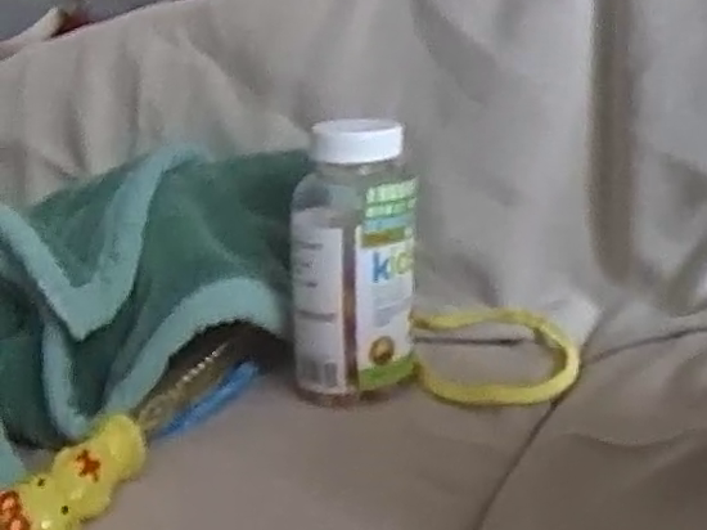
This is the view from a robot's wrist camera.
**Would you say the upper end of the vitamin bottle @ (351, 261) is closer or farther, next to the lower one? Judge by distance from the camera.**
closer

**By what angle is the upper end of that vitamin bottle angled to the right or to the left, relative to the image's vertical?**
2° to the right

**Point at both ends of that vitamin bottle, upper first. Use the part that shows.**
(362, 120) and (350, 404)

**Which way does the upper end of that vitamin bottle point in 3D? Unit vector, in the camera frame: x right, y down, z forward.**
x=0.01, y=-0.98, z=-0.17

